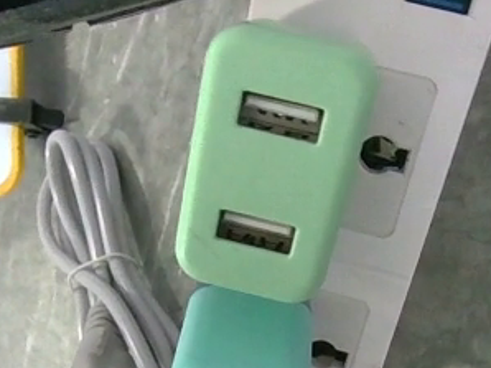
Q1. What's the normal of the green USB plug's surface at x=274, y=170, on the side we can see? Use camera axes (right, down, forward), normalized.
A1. x=-0.09, y=0.18, z=-0.98

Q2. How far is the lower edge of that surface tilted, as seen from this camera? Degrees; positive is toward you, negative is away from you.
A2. -9

